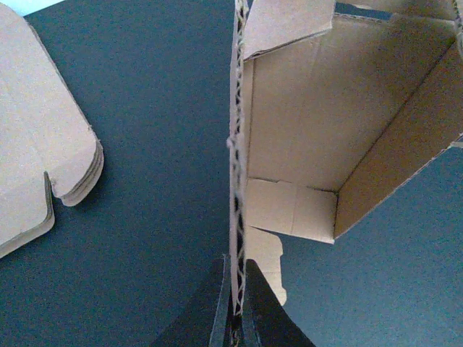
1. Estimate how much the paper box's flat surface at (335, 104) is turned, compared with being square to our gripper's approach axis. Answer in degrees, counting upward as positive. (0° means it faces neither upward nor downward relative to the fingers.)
-37
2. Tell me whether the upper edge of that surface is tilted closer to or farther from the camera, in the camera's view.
Closer to the camera
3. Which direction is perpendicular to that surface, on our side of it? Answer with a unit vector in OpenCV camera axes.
[-0.19, 0.87, -0.46]
